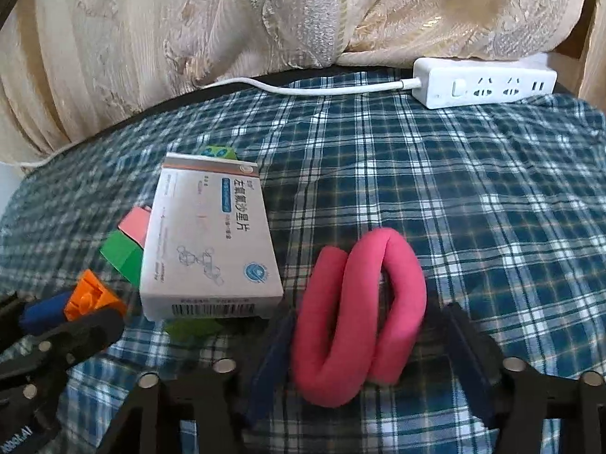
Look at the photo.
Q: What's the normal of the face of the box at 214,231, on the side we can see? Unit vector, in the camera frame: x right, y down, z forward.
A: (0.34, -0.69, -0.64)
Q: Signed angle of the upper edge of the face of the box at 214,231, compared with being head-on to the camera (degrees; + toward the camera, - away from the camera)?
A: -43
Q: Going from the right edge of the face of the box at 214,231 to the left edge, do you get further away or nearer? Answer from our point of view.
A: Nearer
